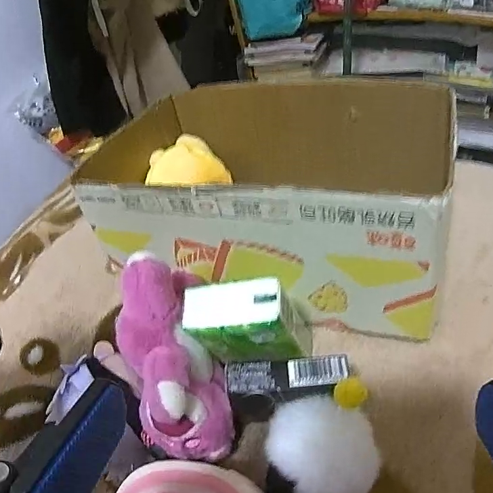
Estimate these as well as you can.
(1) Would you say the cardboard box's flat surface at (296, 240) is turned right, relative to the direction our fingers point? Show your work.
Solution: Normal (right, down, forward): x=-0.37, y=0.69, z=-0.62
Fingers: x=0.12, y=-0.22, z=0.97
Result: no
